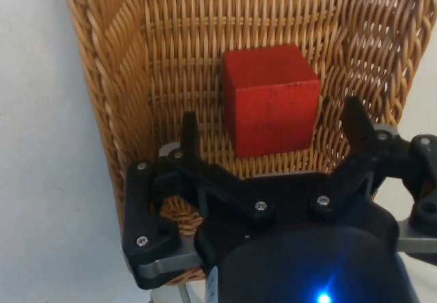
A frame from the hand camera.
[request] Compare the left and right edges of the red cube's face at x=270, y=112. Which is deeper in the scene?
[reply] Right
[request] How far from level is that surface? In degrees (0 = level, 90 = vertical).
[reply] 2 deg
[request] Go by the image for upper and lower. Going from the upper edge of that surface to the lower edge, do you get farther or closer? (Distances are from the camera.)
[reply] Farther
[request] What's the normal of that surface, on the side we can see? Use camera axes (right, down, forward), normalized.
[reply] [0.11, 0.62, -0.77]
